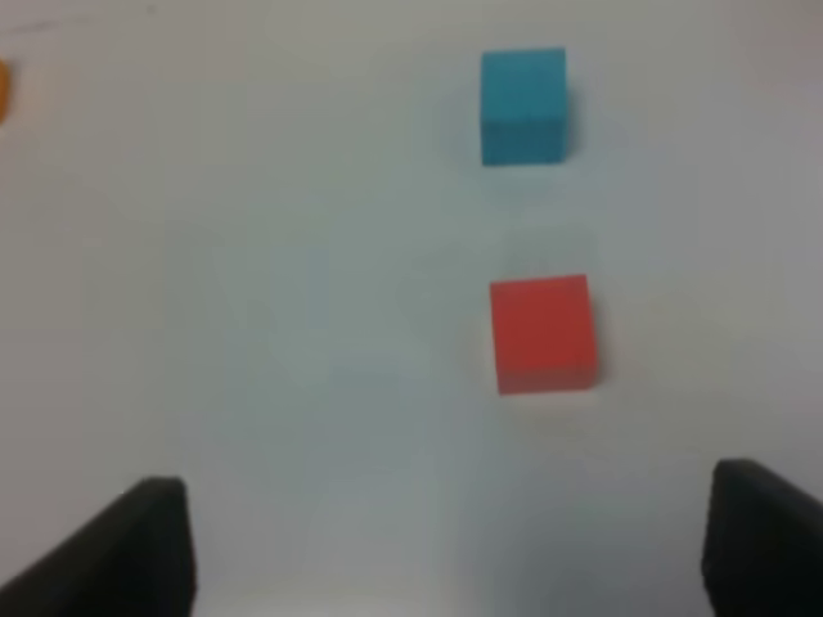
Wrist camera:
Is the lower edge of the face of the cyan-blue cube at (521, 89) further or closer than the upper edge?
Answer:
closer
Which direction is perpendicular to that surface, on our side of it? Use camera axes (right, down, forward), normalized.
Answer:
(-0.10, -0.39, -0.91)
